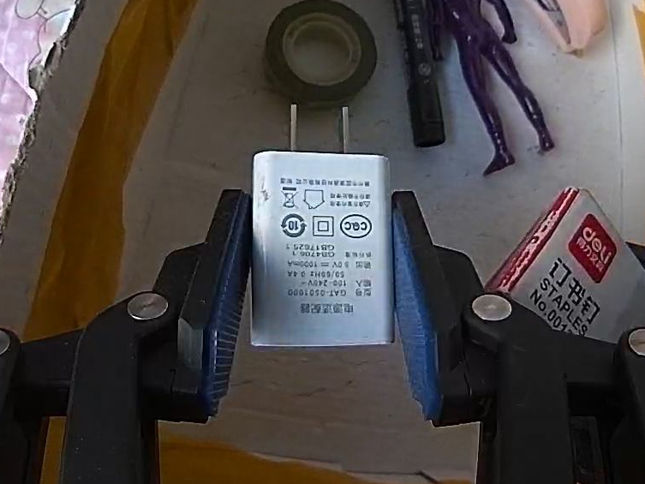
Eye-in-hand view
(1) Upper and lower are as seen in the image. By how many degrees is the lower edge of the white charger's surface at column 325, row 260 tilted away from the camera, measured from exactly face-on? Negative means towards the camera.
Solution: -1
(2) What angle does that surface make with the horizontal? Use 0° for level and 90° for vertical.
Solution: 2 degrees
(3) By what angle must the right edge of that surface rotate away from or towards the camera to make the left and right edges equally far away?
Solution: turn it towards the camera by 8 degrees
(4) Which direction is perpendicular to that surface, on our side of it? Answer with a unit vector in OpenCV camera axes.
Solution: x=0.13, y=-0.06, z=-0.99
